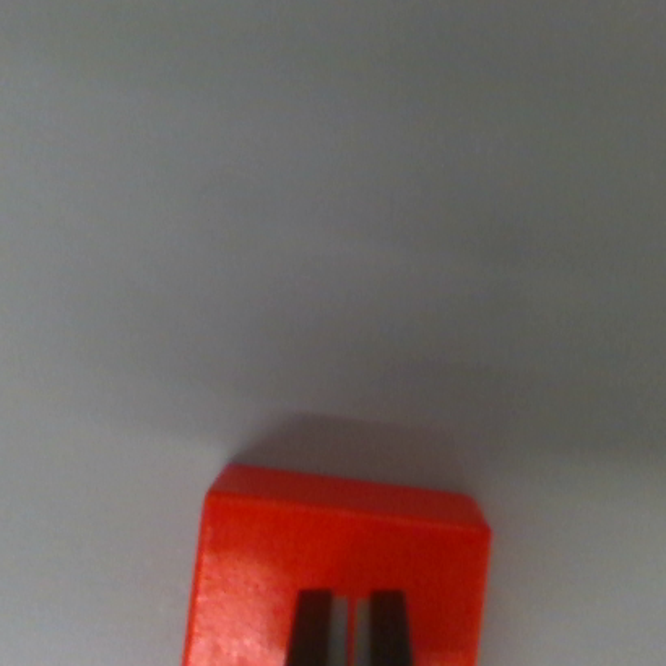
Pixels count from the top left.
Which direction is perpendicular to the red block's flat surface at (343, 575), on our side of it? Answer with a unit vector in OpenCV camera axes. x=0.00, y=0.05, z=-1.00
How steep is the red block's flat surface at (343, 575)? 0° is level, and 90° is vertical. 2°
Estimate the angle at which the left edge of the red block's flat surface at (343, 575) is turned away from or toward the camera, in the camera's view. 1° toward the camera
